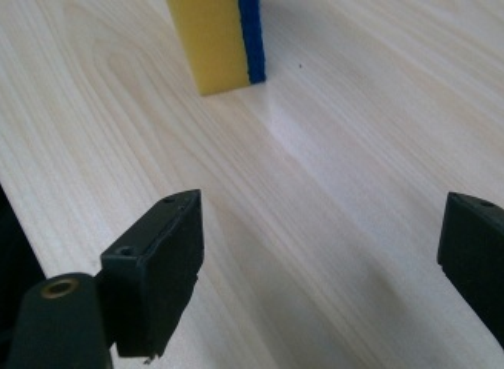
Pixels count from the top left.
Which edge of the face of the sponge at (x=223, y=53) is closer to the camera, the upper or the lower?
the upper edge

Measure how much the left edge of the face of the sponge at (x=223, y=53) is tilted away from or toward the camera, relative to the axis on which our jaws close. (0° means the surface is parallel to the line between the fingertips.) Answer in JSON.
{"direction": "toward", "degrees": 14}

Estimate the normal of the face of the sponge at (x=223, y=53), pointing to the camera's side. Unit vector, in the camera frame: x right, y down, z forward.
x=0.20, y=0.88, z=-0.43

